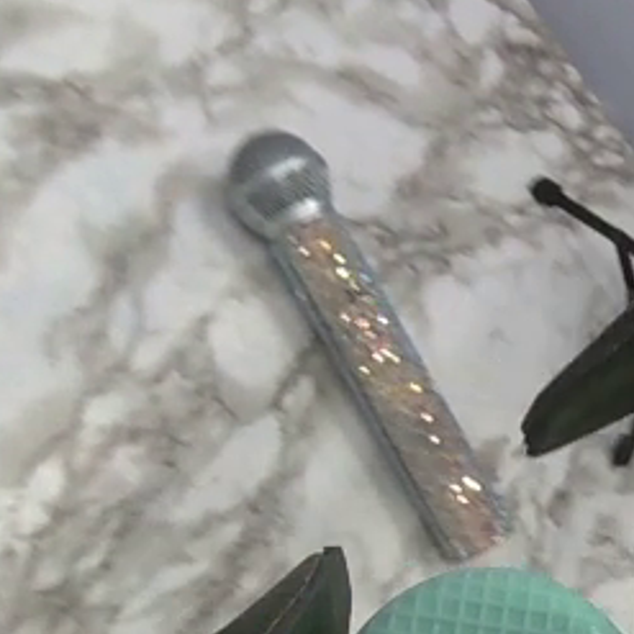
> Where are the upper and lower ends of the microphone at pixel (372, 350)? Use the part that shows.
(250, 137) and (486, 549)
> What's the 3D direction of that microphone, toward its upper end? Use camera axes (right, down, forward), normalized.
[-0.49, -0.87, 0.10]
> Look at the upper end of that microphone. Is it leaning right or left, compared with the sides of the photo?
Left
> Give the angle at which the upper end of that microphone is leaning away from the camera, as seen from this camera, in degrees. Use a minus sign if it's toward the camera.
3
